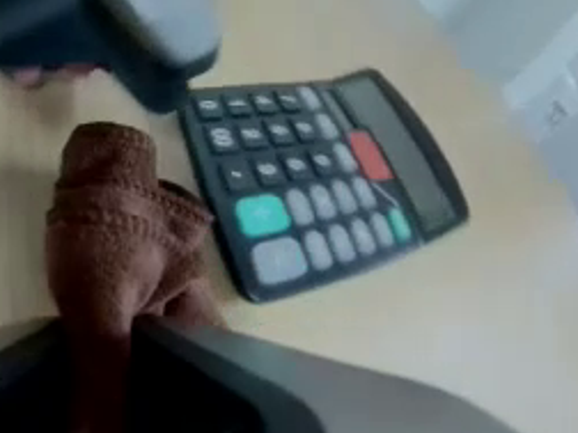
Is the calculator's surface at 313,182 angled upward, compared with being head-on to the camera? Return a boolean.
True
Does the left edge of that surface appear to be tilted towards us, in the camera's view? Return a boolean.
True
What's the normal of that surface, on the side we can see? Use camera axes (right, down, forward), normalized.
(0.50, -0.38, -0.78)
